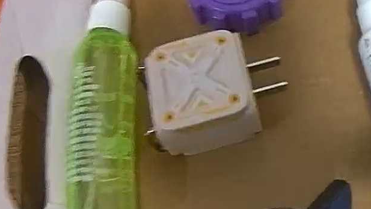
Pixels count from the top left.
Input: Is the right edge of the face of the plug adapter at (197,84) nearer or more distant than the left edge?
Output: Nearer.
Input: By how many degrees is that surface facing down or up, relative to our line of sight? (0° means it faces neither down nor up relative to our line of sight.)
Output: Up by 25 deg.
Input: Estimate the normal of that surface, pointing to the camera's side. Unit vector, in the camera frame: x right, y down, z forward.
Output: [-0.23, -0.37, -0.90]
